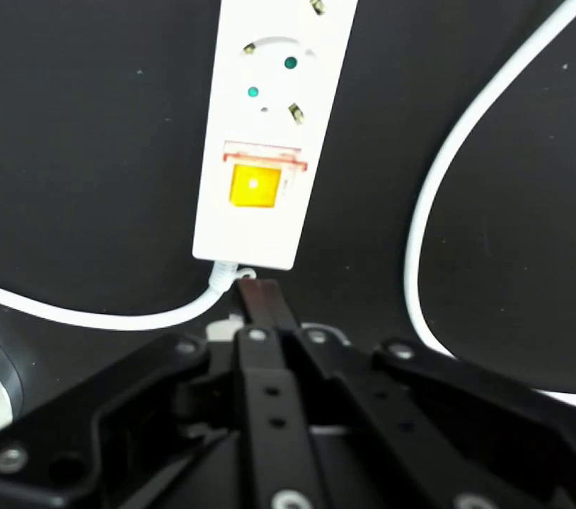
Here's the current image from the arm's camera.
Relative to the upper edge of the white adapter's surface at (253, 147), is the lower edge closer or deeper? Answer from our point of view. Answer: Deeper.
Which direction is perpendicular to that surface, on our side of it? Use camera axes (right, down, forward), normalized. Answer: (0.03, 0.47, -0.88)
